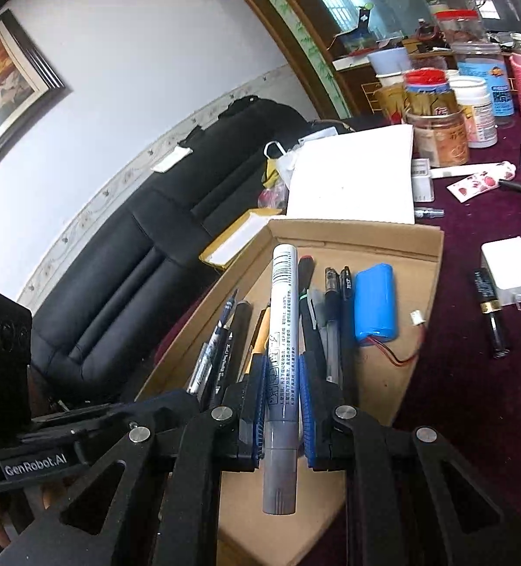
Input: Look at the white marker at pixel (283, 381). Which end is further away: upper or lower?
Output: The upper end.
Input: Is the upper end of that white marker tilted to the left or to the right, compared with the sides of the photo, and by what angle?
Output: 1 degree to the right.
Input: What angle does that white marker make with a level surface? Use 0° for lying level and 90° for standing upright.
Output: 4 degrees.
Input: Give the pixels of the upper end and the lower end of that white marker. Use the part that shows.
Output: (285, 244) and (280, 515)
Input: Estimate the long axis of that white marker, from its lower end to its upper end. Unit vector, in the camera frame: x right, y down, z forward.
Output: (0.06, -0.79, 0.61)
